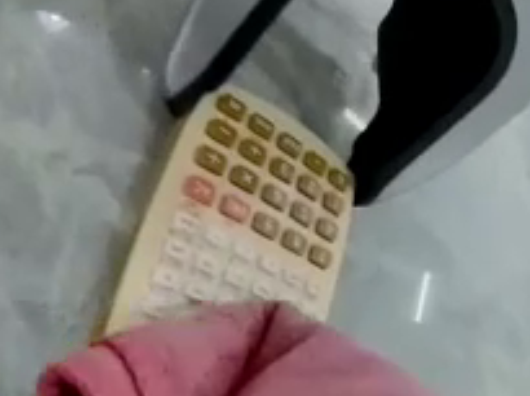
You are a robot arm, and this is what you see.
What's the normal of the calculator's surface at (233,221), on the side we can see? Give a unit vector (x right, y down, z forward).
(0.56, -0.22, -0.80)
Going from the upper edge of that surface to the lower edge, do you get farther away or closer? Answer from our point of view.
closer
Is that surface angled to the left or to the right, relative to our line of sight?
to the right
